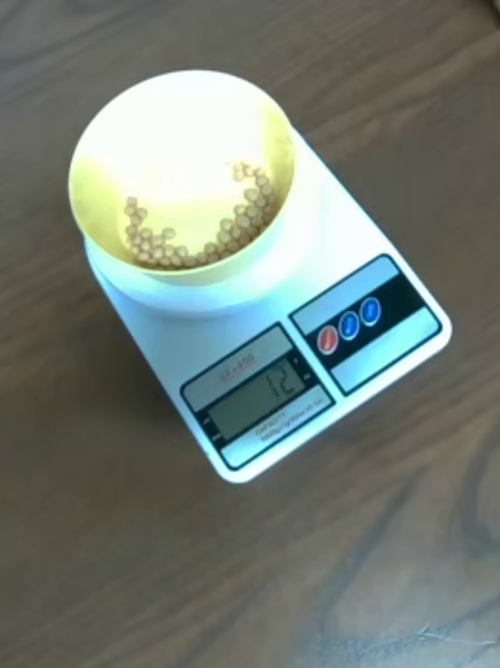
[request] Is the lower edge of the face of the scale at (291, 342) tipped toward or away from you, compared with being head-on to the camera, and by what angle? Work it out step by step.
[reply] Normal (right, down, forward): (-0.07, -0.25, -0.97)
Result: 14 degrees toward
